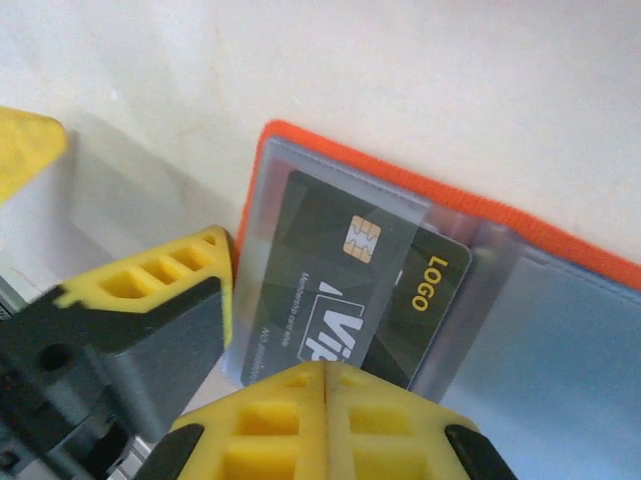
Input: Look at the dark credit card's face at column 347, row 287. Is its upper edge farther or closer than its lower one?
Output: Closer
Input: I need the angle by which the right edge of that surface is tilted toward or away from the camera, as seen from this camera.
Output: 28° toward the camera
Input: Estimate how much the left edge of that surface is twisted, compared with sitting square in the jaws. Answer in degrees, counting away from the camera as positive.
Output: 30
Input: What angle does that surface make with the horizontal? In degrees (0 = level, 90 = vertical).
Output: 2°
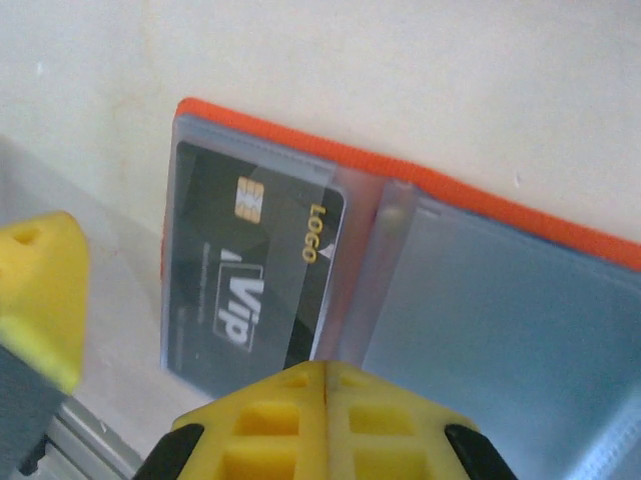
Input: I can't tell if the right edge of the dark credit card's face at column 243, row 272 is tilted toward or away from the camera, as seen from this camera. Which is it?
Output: Toward the camera
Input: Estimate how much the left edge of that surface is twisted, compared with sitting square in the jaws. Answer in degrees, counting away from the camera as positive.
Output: 27
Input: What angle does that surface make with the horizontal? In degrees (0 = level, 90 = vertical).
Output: 1°
